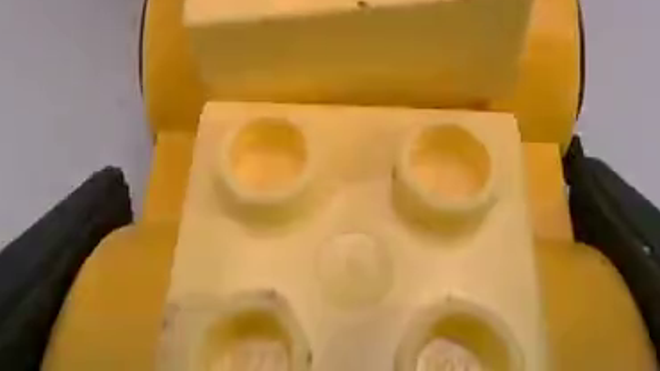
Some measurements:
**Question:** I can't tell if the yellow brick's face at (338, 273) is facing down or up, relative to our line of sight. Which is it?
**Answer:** Up

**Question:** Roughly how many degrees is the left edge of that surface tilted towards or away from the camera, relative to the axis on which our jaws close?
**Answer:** Towards by 1°

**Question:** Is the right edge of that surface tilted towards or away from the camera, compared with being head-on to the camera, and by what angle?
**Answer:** 0°

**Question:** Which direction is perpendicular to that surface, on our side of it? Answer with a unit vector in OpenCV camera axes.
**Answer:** [-0.01, -0.37, -0.93]

